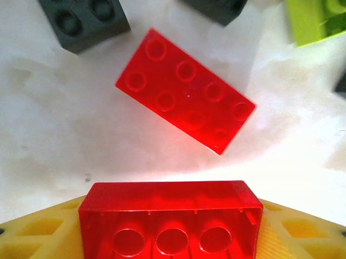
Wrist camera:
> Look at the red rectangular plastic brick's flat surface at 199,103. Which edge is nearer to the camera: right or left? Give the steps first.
Normal (right, down, forward): [0.09, 0.16, -0.98]
Result: The left edge
